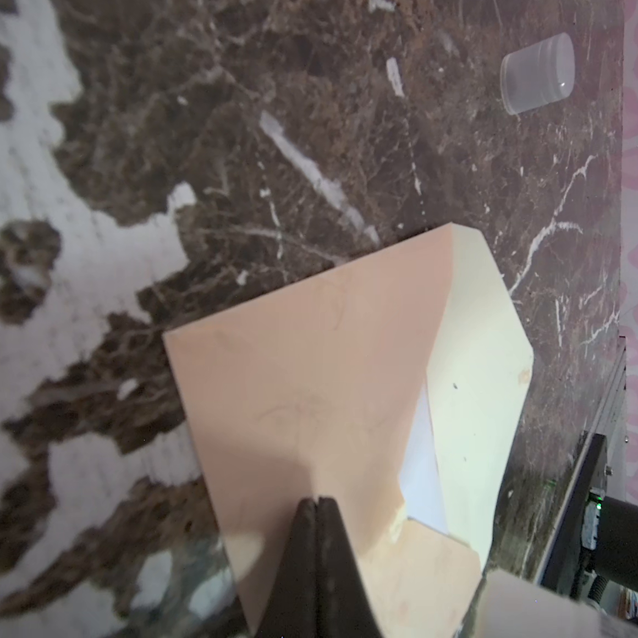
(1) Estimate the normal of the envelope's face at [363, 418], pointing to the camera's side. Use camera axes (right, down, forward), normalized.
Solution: x=0.70, y=0.07, z=-0.71
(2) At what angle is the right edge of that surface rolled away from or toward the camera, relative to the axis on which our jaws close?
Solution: Away from the camera by 43°
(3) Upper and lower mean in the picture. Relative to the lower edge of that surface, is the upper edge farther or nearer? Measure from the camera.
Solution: Nearer
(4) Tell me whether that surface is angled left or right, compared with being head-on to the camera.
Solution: Right
